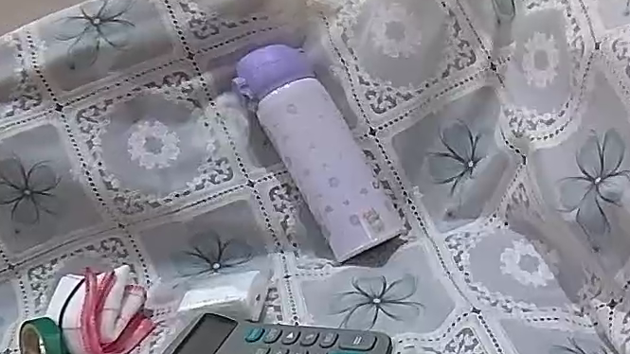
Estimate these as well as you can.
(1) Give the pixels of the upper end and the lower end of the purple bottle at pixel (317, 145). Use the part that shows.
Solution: (255, 49) and (375, 246)
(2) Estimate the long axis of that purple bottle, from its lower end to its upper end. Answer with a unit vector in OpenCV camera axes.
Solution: [-0.48, -0.86, 0.18]
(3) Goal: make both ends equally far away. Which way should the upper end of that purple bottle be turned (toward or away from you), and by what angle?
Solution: Turn it 12° toward me.
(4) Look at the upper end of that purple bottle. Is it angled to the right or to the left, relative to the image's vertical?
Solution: Left.
